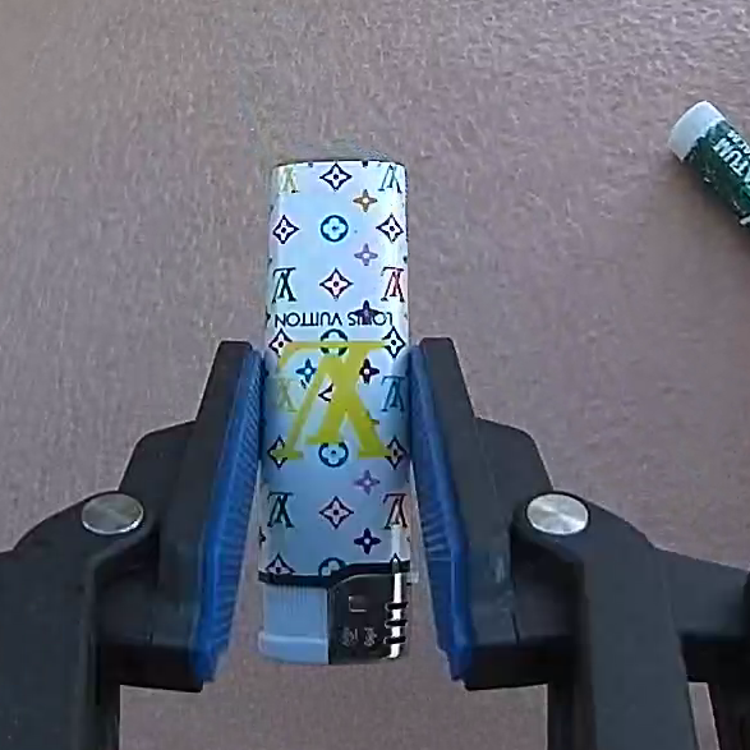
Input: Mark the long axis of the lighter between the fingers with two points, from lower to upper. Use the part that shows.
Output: 345,662 and 331,161
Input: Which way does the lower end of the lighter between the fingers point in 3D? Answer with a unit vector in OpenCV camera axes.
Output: [0.04, 0.99, -0.14]
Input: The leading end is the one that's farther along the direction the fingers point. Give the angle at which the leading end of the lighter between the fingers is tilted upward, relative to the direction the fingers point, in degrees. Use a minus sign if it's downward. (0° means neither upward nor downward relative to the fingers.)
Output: 52
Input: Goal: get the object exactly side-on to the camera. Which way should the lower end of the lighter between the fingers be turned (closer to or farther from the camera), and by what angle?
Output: turn it 6° farther from the camera
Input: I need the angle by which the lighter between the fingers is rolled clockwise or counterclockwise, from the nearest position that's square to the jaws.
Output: 2° counterclockwise
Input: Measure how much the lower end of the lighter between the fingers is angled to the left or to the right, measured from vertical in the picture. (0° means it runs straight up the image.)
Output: 2° to the right
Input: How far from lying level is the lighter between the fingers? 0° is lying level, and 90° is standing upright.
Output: 6°
